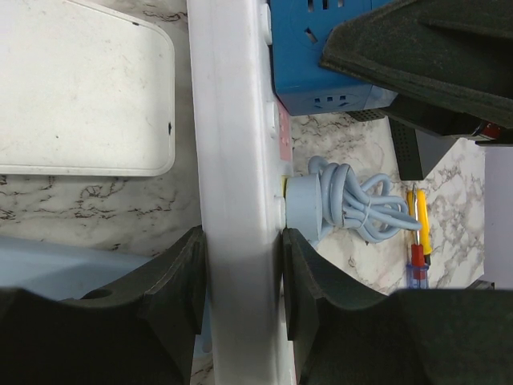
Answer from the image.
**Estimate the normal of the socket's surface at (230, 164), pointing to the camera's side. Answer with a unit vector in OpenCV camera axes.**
(-0.18, 0.02, -0.98)

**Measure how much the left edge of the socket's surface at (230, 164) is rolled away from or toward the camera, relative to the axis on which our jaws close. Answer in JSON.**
{"direction": "away", "degrees": 10}

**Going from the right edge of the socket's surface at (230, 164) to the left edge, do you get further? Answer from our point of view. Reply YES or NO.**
YES

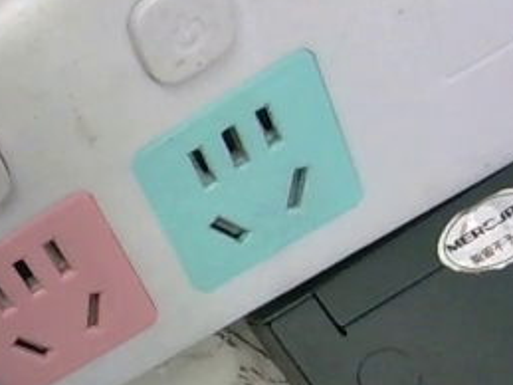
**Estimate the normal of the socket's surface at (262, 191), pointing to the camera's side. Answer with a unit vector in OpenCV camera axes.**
(0.44, 0.36, -0.82)

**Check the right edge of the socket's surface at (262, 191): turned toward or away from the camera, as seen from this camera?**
Away

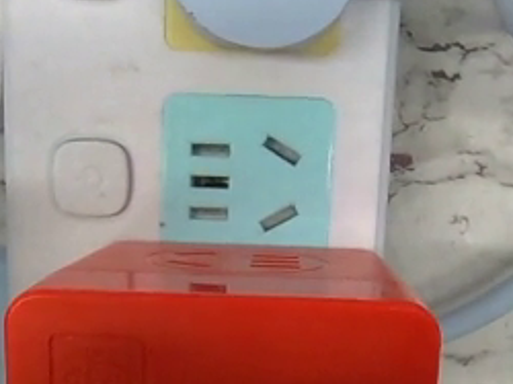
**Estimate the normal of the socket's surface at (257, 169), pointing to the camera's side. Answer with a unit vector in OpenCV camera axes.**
(-0.05, 0.03, -1.00)

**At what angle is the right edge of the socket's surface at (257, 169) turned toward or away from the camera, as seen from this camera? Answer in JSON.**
{"direction": "toward", "degrees": 3}

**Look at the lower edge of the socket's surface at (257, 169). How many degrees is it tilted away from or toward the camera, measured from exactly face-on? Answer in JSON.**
{"direction": "none", "degrees": 0}

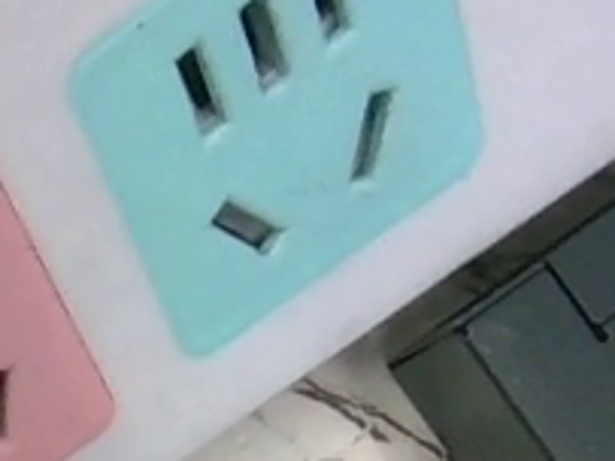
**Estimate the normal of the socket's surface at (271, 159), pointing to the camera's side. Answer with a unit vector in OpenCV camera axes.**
(0.55, 0.32, -0.77)

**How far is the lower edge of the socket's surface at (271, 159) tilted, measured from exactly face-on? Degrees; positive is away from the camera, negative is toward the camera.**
19

